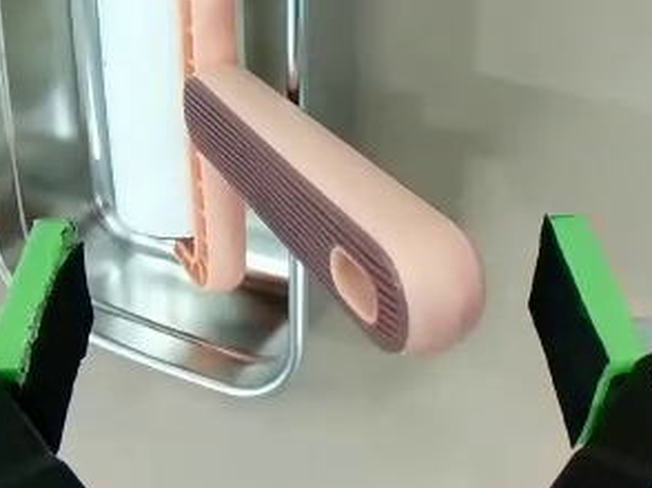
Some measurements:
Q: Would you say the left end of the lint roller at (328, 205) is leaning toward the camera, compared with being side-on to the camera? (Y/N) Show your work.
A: Ends: left (189, 77); right (470, 330)
Axis, right to left (right, down, forward): x=-0.48, y=-0.48, z=0.73
Result: N
